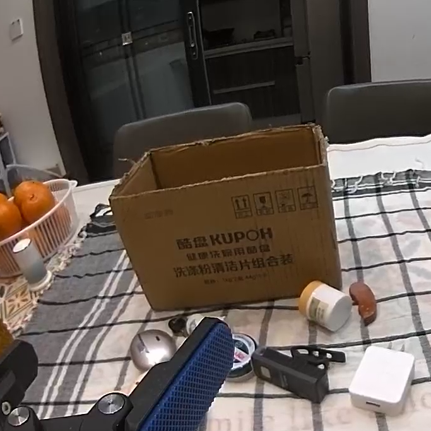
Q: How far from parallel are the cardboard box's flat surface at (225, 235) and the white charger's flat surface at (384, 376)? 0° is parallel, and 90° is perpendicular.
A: 89°
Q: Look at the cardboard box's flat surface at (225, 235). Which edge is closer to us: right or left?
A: the right edge
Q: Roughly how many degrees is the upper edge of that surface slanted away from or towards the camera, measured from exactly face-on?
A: towards the camera by 34°
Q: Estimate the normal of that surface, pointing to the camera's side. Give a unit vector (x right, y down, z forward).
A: [-0.17, 0.51, -0.85]
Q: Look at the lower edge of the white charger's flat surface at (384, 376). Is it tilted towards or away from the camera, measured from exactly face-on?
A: towards the camera
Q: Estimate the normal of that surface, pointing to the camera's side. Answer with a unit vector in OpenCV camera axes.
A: [-0.26, -0.86, -0.44]
